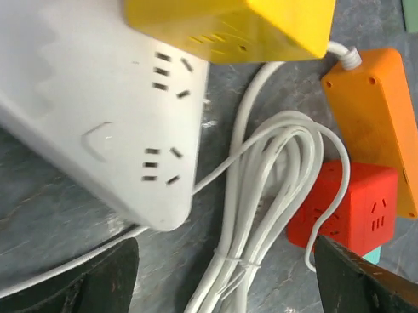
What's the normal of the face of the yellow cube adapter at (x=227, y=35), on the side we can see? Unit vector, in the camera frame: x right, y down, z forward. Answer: [-0.16, 0.99, 0.01]
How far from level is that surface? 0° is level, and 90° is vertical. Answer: 90 deg
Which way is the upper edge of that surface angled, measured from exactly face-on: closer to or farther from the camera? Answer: closer
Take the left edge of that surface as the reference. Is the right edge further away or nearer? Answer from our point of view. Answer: nearer
